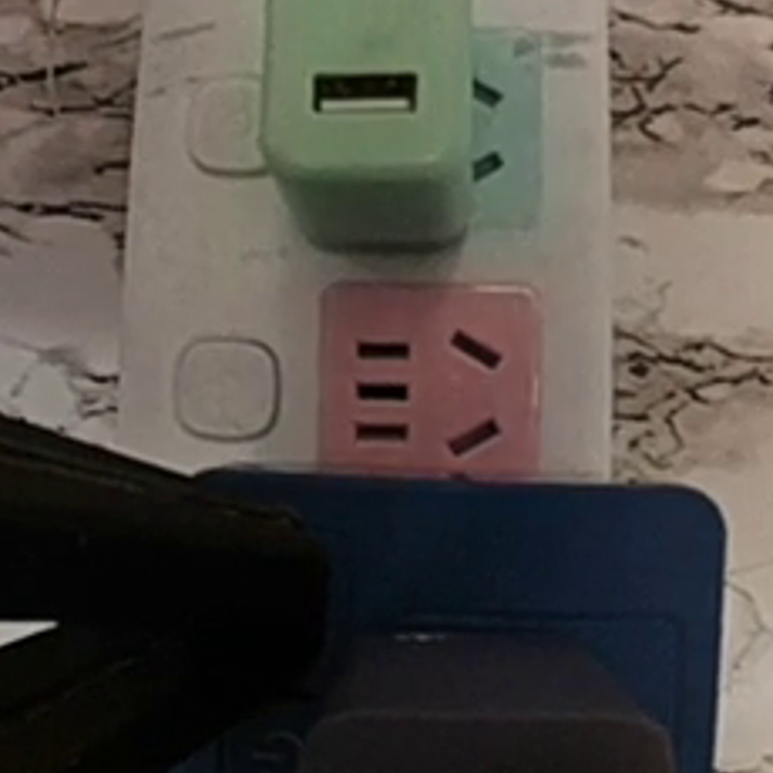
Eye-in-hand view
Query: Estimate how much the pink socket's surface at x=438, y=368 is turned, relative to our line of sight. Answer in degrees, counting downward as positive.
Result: -4
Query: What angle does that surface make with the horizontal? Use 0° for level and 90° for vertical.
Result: 1 degree
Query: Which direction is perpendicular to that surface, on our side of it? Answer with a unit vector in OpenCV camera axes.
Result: [-0.02, -0.06, -1.00]
